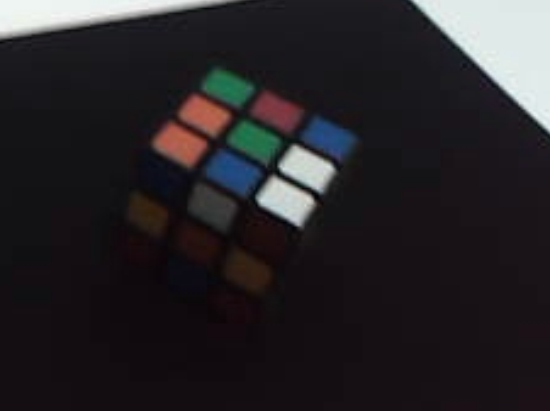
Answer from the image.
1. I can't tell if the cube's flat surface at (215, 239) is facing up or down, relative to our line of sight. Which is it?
down
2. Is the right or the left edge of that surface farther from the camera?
the left edge
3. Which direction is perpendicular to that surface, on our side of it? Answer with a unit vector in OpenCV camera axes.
(-0.38, 0.57, -0.73)
